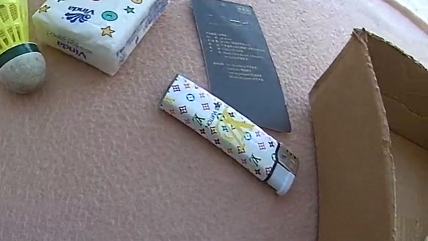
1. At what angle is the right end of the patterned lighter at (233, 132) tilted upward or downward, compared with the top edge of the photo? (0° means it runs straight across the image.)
37 degrees downward
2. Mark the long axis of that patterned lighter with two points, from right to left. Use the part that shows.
(293, 181) and (168, 87)
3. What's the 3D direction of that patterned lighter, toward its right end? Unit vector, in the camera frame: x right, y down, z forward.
[0.84, 0.54, 0.02]
